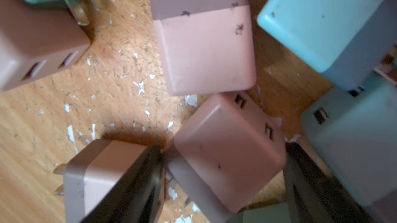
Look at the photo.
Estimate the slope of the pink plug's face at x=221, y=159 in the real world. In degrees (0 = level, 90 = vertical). 3 deg
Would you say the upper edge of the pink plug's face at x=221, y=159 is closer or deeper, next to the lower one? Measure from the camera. closer
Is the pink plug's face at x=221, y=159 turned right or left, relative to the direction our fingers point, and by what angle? 7 deg left
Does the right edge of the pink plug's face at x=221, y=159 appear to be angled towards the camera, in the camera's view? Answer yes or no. yes
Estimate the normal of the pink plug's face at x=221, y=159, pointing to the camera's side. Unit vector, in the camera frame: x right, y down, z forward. (-0.23, 0.40, -0.89)
